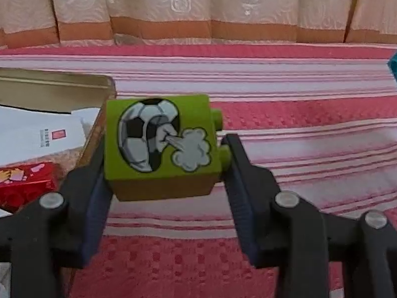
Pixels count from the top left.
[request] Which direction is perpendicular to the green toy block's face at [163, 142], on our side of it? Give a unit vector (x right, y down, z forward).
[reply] (0.11, -0.39, -0.91)
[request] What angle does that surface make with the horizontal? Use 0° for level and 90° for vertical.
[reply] 26 degrees
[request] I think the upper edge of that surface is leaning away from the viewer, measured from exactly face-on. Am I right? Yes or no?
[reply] yes
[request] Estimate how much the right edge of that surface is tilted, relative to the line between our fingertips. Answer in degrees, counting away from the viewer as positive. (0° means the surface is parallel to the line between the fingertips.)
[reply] 1
